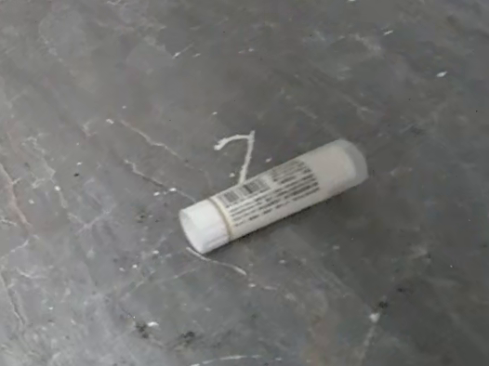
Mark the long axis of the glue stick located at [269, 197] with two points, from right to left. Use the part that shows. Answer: [361, 153] and [186, 237]
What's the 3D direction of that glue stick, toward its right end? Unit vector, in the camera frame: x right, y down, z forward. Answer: [0.84, -0.43, 0.34]
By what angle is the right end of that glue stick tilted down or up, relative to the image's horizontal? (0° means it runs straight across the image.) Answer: 26° up
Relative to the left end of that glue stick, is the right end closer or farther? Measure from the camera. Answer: Farther
